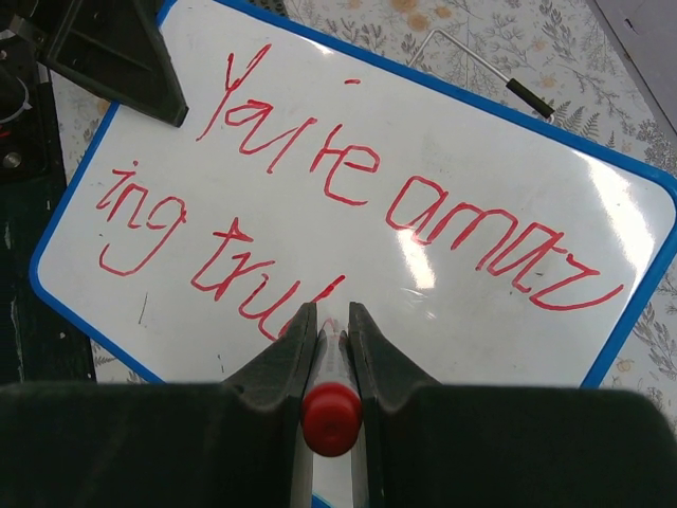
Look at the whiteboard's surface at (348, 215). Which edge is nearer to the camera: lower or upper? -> Lower
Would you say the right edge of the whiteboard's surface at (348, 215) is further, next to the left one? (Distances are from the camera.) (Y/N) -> N
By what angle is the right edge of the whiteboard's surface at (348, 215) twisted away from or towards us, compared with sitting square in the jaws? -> Towards by 13°
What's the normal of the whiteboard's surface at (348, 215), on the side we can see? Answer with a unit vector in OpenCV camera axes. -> (-0.24, -0.10, -0.97)
